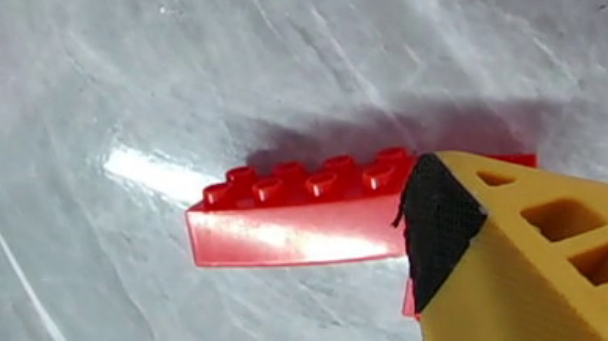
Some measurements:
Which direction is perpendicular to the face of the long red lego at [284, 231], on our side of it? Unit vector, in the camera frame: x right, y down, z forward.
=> (-0.31, 0.37, -0.87)
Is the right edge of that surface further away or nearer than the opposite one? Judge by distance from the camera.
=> Nearer
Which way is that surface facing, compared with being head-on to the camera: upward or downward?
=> Down
